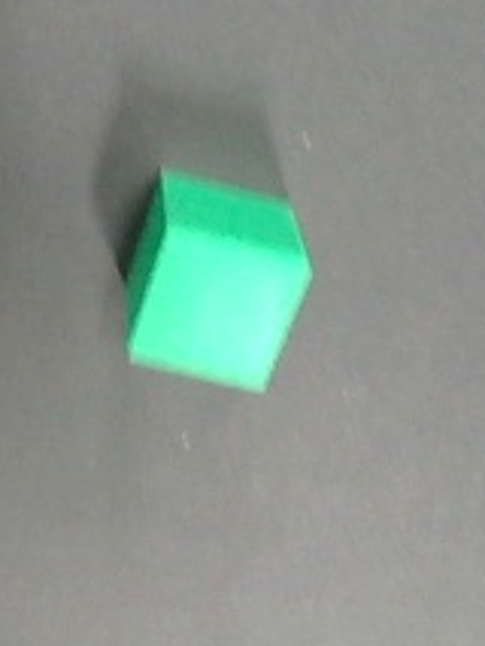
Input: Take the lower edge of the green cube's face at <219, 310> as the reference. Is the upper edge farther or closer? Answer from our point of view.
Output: closer
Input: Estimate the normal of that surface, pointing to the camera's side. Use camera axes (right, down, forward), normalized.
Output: x=0.10, y=0.47, z=-0.88
